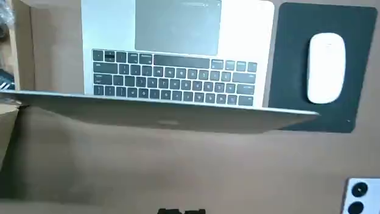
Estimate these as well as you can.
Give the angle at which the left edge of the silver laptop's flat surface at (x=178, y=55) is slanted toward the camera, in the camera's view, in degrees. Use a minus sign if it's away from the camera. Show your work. Normal (right, down, forward): (0.00, 0.05, -1.00)
Result: -3
